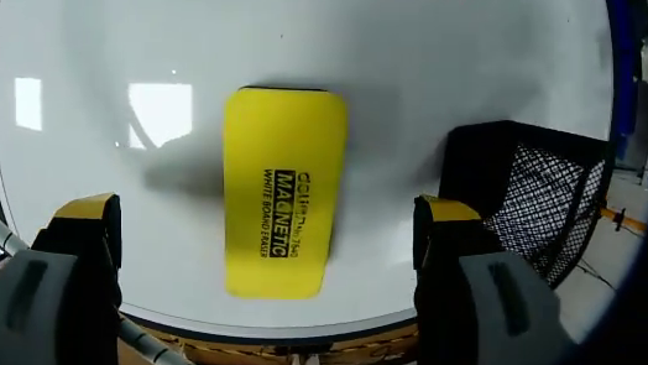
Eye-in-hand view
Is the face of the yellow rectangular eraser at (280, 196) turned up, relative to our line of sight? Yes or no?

no

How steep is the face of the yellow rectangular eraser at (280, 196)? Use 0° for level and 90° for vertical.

1°

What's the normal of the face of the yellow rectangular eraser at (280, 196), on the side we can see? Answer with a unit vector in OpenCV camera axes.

[0.19, 0.36, -0.91]

